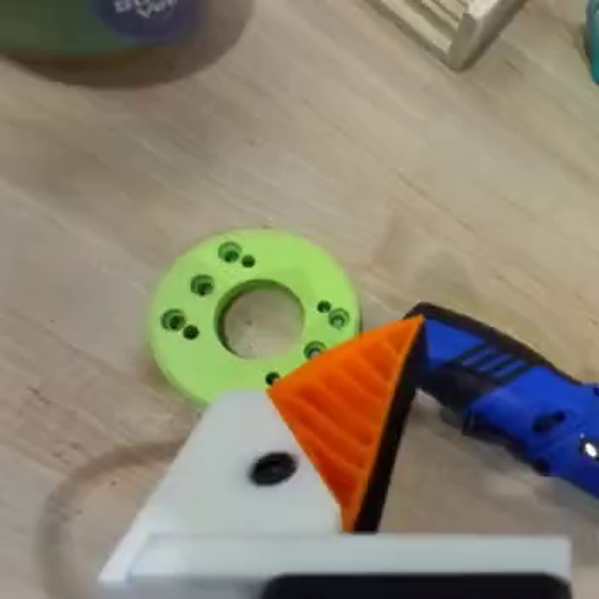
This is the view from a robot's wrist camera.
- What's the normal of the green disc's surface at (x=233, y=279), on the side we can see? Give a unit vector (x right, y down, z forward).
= [0.01, -0.20, -0.98]
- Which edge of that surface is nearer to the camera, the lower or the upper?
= Lower.
